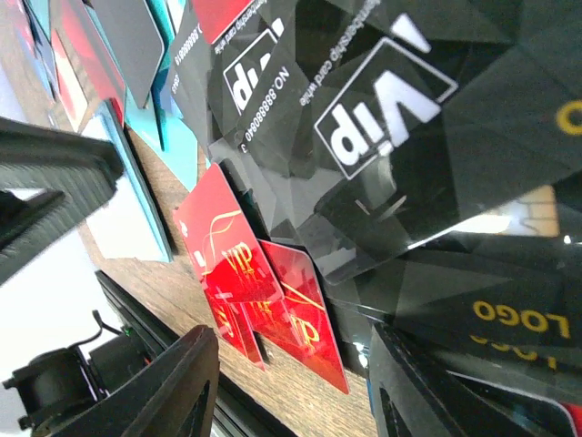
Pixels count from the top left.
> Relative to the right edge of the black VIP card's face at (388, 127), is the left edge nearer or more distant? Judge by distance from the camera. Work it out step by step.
Normal (right, down, forward): (-0.74, 0.37, -0.57)
Result: more distant
